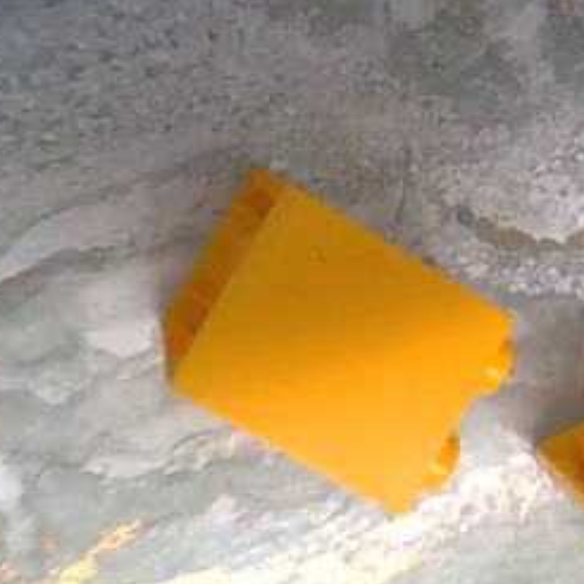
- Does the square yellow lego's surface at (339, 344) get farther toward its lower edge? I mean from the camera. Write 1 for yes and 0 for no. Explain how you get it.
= Normal (right, down, forward): [0.16, 0.24, -0.96]
Result: 1
